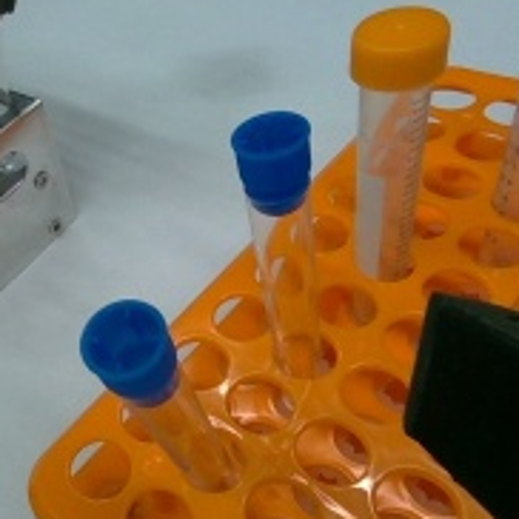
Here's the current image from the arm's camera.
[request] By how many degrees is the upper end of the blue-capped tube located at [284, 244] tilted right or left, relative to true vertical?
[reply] 6° left
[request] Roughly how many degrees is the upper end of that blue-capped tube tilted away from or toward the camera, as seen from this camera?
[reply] 50° toward
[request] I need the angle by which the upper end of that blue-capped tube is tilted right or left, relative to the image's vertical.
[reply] 8° left
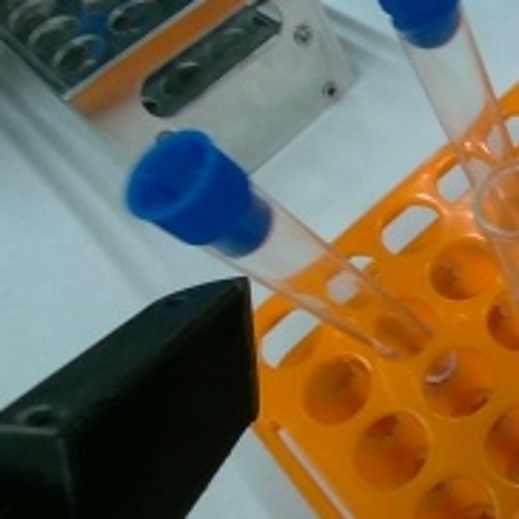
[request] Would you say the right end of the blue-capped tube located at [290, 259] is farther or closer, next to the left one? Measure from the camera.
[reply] farther
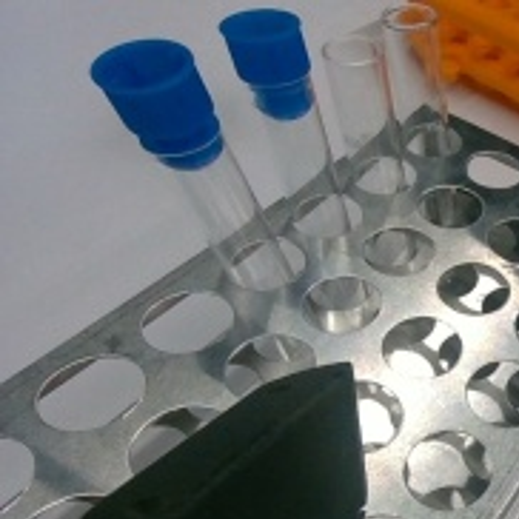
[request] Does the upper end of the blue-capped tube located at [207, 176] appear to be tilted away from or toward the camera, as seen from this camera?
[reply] toward
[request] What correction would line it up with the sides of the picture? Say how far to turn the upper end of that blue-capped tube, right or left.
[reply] turn it 30° right
